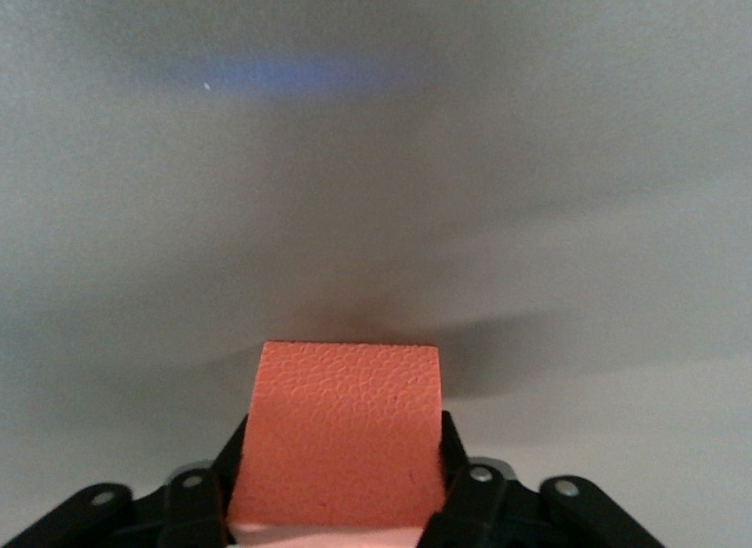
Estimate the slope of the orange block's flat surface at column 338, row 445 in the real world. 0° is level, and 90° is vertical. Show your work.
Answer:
Normal (right, down, forward): (0.06, -0.64, -0.77)
Up: (-0.02, 0.62, -0.78)
Result: 79 degrees.
